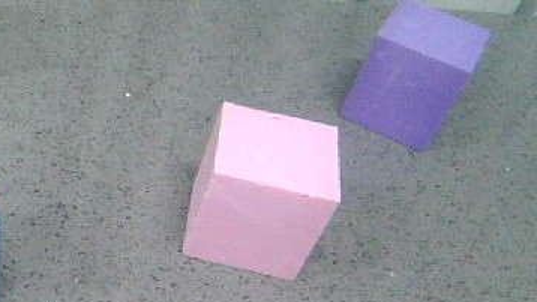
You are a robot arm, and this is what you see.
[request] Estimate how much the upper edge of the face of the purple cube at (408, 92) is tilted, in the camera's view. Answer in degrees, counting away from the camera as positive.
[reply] -26
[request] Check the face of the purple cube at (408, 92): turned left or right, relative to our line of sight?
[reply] Left.
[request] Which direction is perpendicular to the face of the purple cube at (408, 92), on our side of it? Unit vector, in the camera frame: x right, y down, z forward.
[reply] [-0.34, 0.49, -0.80]
